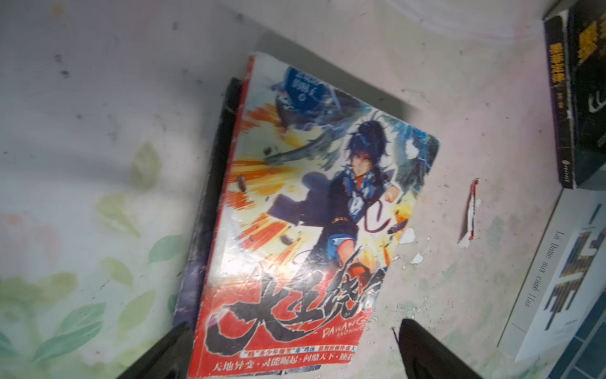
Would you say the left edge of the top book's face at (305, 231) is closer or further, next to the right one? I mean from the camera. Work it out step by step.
Normal (right, down, forward): (0.33, 0.23, -0.91)
Result: Closer
